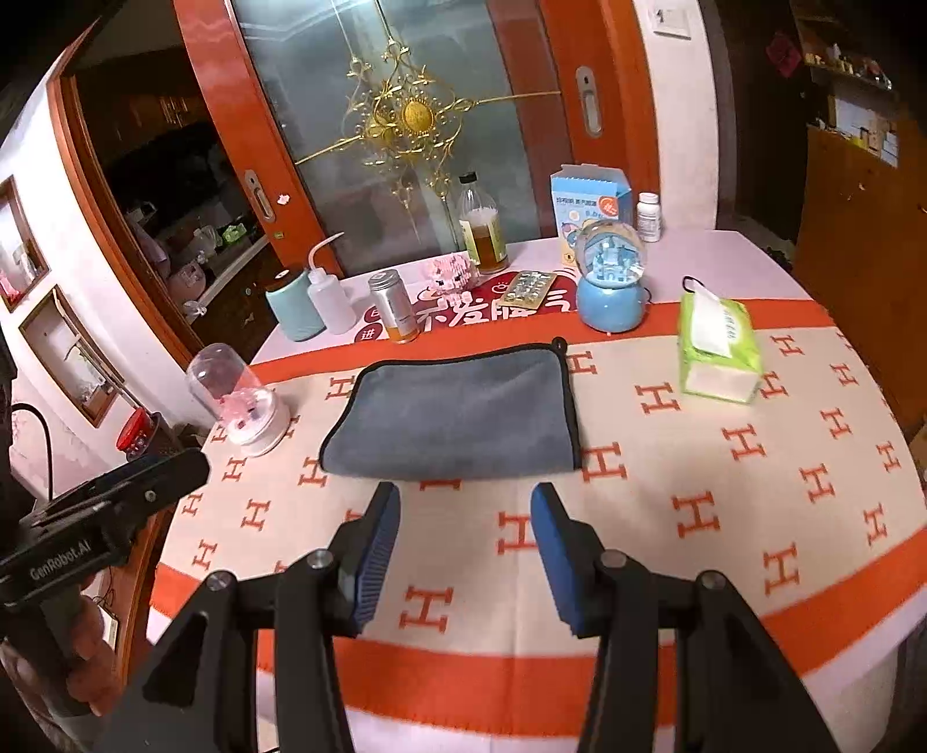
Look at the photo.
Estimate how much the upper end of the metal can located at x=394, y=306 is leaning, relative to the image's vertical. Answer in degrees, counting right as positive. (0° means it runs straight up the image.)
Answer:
-22
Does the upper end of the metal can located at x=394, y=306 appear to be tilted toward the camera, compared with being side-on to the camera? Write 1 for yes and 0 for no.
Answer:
1
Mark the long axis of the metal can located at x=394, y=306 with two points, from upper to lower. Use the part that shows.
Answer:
x=380, y=271 and x=408, y=341
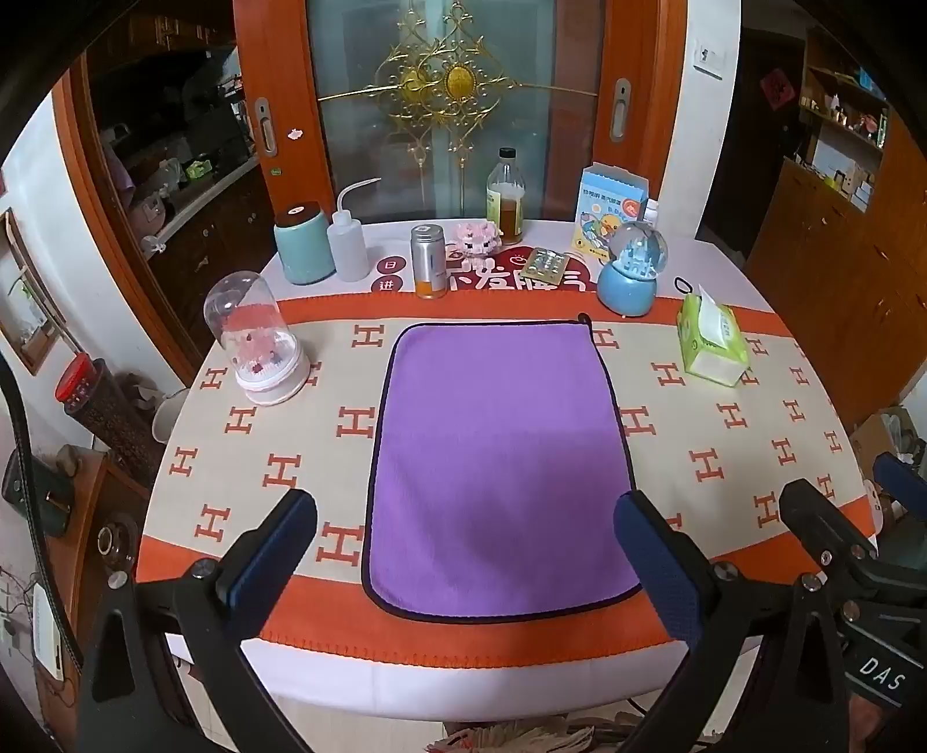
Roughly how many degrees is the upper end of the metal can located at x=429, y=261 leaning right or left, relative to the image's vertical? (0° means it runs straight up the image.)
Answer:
left by 5 degrees
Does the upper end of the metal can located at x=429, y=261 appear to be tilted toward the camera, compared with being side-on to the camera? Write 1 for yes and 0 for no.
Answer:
1
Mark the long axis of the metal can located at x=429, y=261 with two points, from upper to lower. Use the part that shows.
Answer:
x=426, y=224 and x=432, y=298
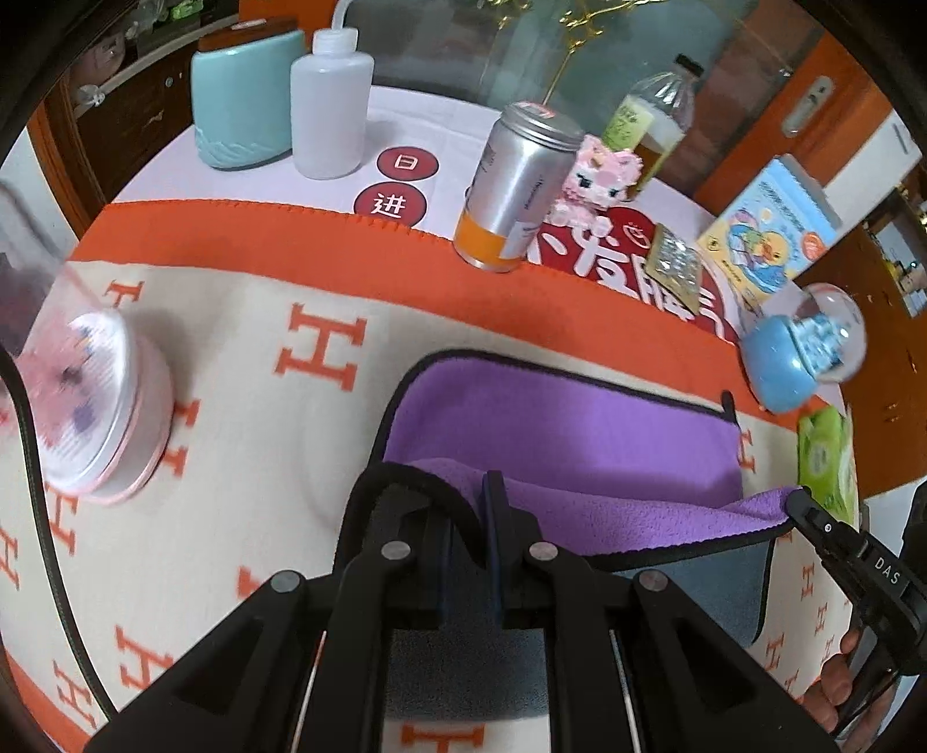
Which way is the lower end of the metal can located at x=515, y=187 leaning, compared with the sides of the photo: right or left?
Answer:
left
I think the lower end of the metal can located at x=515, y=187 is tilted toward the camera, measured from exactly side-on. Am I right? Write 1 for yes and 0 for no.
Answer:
0
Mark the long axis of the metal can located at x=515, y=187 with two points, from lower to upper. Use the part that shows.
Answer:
x=482, y=269 and x=550, y=108
